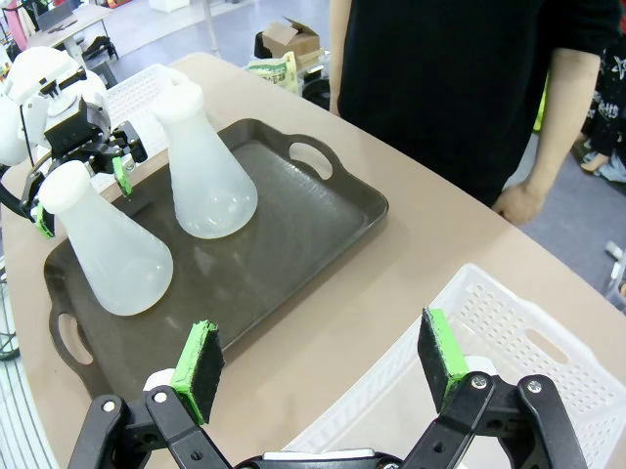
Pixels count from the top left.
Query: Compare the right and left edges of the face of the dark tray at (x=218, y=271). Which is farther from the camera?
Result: The left edge
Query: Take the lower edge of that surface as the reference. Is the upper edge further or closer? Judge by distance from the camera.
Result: Further
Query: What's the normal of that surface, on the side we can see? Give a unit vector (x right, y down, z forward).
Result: x=-0.07, y=-0.60, z=-0.80
